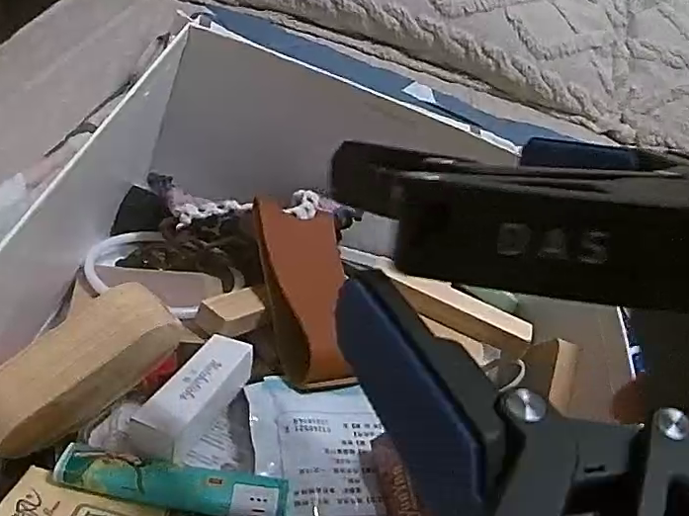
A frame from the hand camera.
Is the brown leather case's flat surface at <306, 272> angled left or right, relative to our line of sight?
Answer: right
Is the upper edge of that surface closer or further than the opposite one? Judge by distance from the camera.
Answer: further
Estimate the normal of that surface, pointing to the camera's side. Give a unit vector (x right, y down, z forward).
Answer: [0.50, -0.68, -0.54]
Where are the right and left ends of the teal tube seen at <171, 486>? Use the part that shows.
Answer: <288, 503> and <56, 460>
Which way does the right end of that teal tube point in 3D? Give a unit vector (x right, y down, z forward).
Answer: [0.98, 0.12, 0.15]
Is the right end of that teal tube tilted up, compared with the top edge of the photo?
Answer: no
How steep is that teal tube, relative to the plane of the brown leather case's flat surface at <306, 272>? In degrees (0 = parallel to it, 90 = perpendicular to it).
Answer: 19 deg
